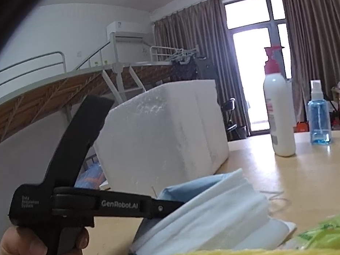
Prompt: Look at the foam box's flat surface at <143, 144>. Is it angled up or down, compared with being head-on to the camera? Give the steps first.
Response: Normal (right, down, forward): (-0.48, 0.22, -0.85)
Result: Down.

